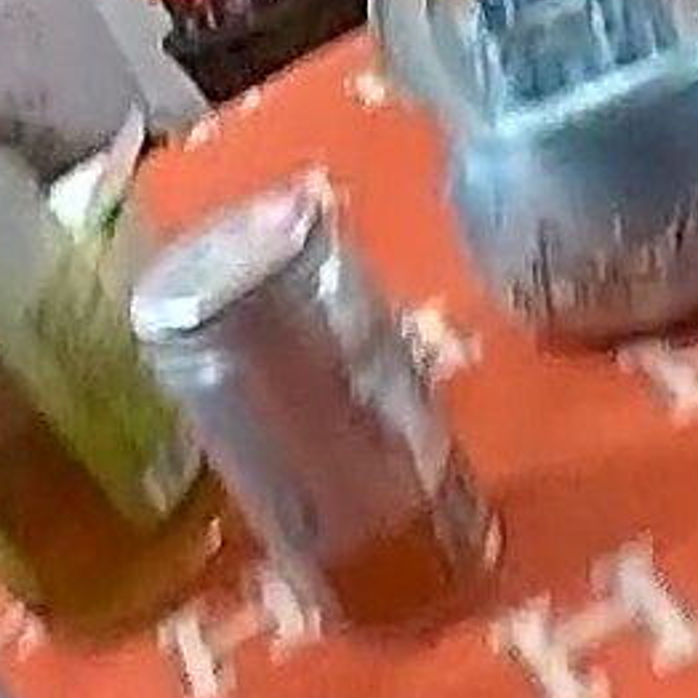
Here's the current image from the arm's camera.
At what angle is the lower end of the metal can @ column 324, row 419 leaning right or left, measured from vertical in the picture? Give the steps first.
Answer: Ends: lower column 438, row 625; upper column 217, row 214
Result: right by 28 degrees
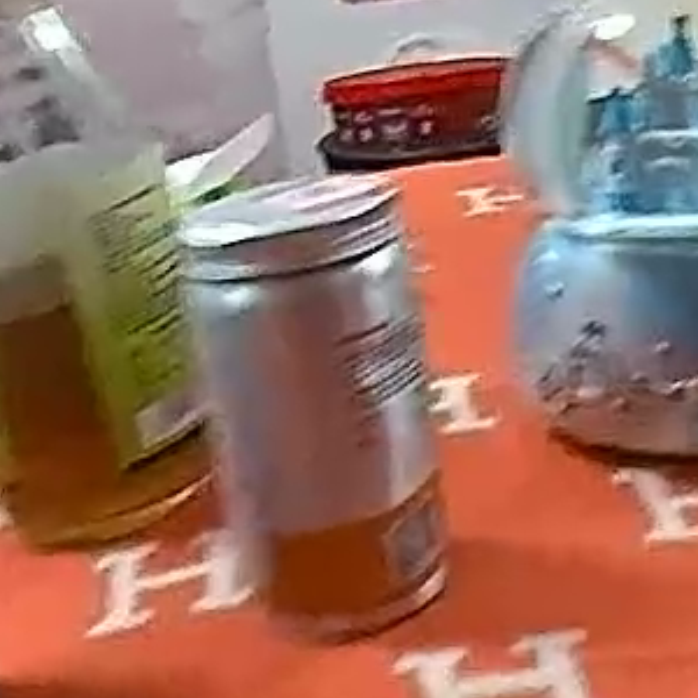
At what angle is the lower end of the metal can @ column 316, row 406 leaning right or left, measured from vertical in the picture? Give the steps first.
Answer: Ends: lower column 355, row 632; upper column 281, row 183
Result: right by 9 degrees
